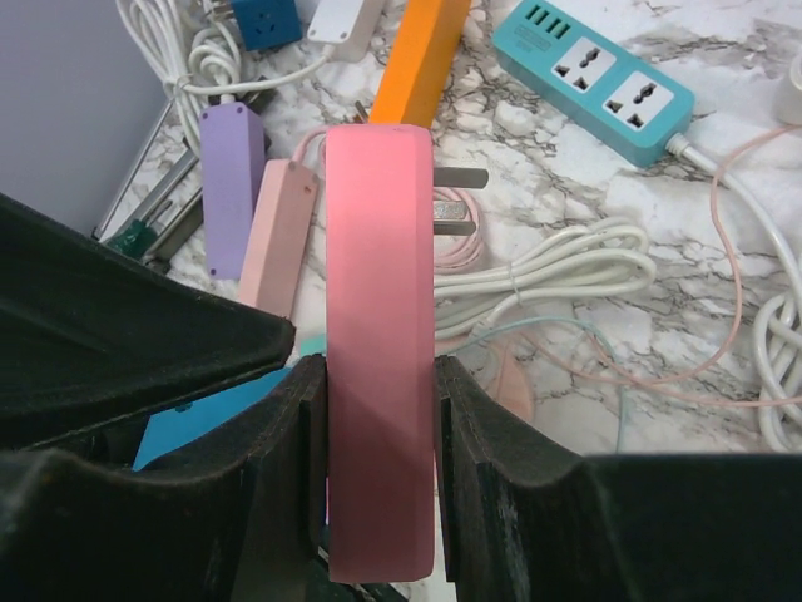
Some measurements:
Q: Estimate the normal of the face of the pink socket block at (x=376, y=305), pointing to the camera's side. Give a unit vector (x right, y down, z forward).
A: x=0.02, y=-0.07, z=-1.00
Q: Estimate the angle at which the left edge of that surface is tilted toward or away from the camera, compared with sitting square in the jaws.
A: Toward by 1 degree.
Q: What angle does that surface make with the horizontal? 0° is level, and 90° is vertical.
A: 25 degrees.
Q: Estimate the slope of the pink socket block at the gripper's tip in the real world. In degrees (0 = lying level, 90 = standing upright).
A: 7 degrees.
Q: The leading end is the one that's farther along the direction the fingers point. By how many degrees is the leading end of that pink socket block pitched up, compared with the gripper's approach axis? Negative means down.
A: 37
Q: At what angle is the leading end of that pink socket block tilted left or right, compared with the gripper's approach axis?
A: 0 degrees.
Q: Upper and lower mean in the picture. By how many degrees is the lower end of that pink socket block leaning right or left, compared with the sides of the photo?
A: Right by 1 degree.
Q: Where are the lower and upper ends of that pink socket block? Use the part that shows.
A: (x=382, y=581) and (x=376, y=124)
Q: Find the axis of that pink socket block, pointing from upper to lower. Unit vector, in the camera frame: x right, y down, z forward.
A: x=0.01, y=1.00, z=-0.06
